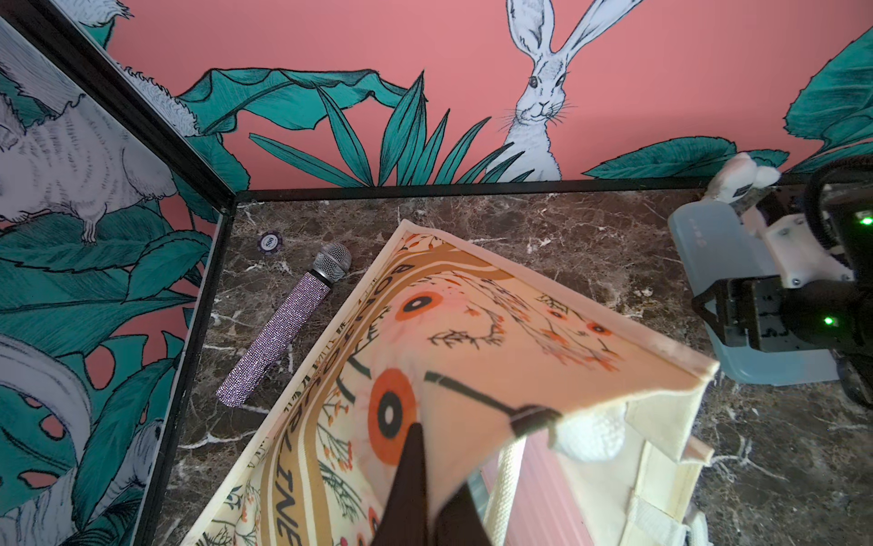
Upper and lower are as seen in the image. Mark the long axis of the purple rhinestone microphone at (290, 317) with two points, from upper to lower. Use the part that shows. (344, 246) and (225, 404)
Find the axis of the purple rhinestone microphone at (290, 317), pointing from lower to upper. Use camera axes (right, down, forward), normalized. [0.55, -0.80, 0.26]
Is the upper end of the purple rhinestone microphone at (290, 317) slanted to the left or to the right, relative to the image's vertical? right
